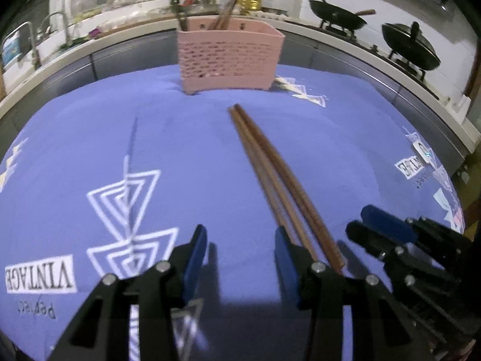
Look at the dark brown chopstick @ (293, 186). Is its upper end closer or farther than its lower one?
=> farther
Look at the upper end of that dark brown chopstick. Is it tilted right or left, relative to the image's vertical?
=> left
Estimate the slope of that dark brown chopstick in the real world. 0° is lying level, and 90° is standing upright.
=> 1 degree
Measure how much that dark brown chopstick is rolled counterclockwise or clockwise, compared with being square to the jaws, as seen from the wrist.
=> 33 degrees counterclockwise
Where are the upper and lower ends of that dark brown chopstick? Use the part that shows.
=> (235, 105) and (343, 272)
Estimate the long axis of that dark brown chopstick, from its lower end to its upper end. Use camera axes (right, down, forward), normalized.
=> x=-0.41, y=-0.77, z=0.48
